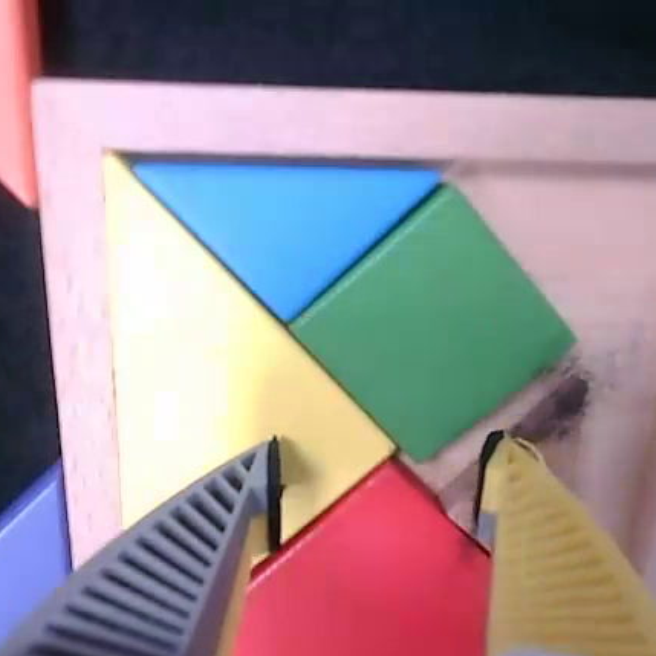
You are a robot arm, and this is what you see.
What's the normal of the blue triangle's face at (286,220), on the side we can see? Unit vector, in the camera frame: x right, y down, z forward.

[0.03, 0.27, -0.96]

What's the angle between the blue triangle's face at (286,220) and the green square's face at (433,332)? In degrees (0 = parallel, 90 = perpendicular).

4°.

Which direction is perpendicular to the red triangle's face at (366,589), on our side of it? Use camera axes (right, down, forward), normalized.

[0.08, 0.31, -0.95]

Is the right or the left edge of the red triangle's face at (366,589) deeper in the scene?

Right.

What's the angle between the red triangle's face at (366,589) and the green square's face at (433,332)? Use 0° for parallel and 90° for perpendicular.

1°.

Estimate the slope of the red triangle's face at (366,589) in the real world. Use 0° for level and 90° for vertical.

2°.

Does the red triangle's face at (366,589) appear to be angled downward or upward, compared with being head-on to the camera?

Down.

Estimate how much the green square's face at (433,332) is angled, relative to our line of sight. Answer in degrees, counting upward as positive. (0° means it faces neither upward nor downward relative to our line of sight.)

-19

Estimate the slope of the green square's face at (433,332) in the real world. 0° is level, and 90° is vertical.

3°.

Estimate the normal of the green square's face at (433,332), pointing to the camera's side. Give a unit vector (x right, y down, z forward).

[0.09, 0.32, -0.94]

